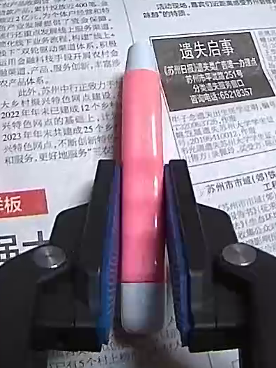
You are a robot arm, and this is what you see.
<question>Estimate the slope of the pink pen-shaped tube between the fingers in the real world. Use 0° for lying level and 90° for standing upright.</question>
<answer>4°</answer>
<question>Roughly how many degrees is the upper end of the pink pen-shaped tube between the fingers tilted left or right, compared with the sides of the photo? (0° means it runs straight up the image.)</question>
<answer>0°</answer>
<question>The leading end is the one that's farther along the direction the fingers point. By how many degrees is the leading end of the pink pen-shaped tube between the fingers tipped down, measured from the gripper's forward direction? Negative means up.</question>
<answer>-45</answer>
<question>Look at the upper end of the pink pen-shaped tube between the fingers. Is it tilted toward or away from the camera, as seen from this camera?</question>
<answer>Away from the camera</answer>
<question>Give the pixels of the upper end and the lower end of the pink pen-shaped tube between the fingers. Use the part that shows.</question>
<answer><140, 41> and <141, 333></answer>
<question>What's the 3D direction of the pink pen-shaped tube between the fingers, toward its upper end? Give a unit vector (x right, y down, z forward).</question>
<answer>(0.00, -0.97, 0.24)</answer>
